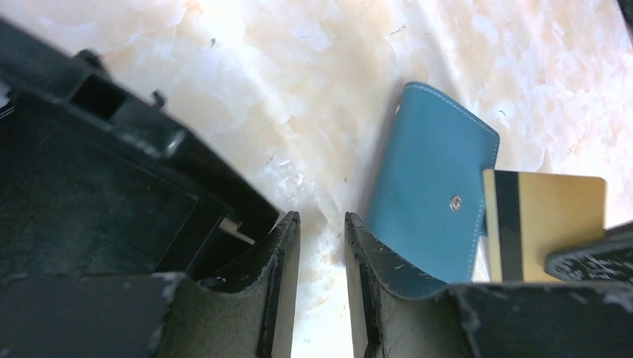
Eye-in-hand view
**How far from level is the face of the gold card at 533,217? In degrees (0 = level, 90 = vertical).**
74°

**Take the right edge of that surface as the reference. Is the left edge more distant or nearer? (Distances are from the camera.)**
more distant

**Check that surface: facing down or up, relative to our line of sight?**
down

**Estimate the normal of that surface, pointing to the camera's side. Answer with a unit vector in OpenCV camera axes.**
x=-0.71, y=0.35, z=-0.61

